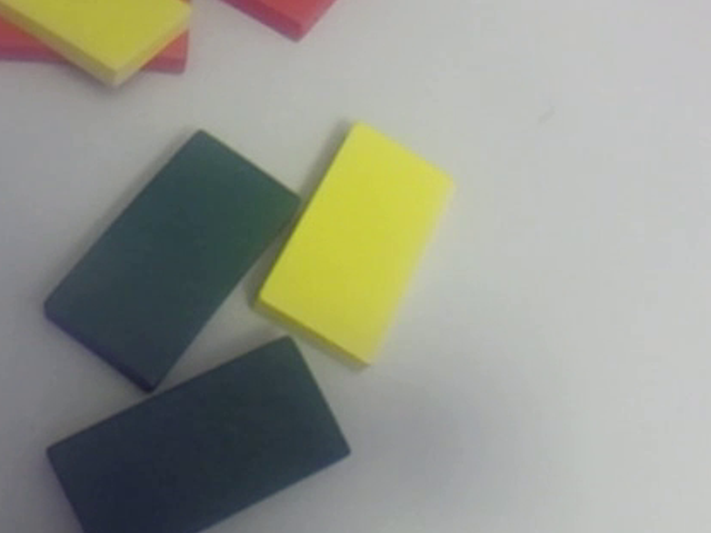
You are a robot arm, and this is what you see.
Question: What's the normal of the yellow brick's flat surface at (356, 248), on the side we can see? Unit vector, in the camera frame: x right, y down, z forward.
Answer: [0.34, -0.37, -0.86]

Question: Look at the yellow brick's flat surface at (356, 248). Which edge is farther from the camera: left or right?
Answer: Right.

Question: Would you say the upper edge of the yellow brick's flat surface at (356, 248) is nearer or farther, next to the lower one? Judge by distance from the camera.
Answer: Farther.

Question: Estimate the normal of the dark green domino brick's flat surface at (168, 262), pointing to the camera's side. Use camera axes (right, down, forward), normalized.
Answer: [0.32, -0.39, -0.87]

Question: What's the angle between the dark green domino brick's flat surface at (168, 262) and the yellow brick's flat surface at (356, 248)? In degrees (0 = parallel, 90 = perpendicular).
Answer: 2°.

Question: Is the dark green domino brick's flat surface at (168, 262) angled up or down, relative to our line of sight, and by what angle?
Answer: Up by 23°.

